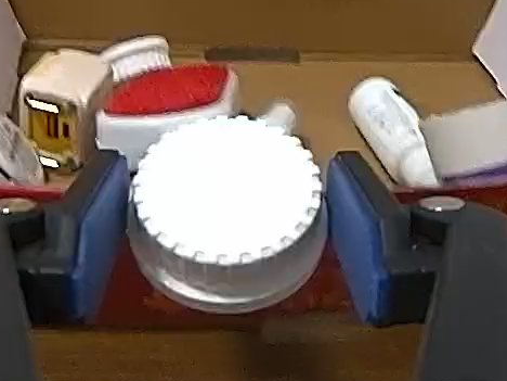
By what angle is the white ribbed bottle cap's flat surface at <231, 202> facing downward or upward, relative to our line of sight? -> up by 39 degrees
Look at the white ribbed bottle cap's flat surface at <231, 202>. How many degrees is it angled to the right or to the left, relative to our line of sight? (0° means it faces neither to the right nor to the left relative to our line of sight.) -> 0 degrees
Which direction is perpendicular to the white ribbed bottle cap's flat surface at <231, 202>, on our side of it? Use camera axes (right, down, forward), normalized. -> (0.01, -0.64, -0.77)
